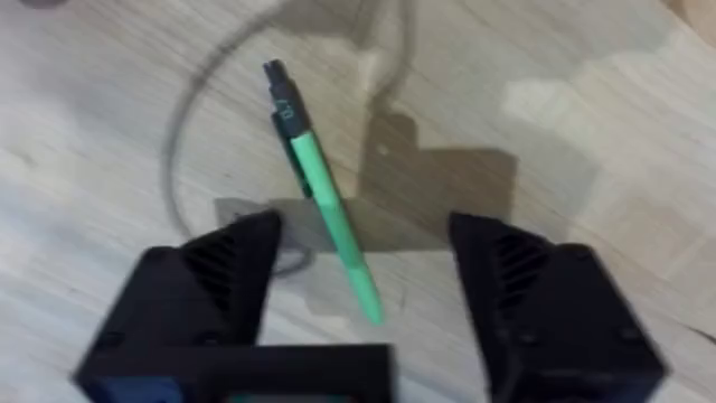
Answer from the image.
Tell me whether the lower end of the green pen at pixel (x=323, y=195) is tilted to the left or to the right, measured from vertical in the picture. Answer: to the right
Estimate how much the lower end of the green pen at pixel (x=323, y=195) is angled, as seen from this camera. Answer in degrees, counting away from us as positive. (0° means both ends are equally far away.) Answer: 24
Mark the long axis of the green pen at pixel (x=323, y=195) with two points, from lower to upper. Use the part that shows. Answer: (x=380, y=322) and (x=265, y=63)
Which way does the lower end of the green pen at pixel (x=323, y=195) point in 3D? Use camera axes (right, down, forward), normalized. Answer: x=0.35, y=0.85, z=0.40
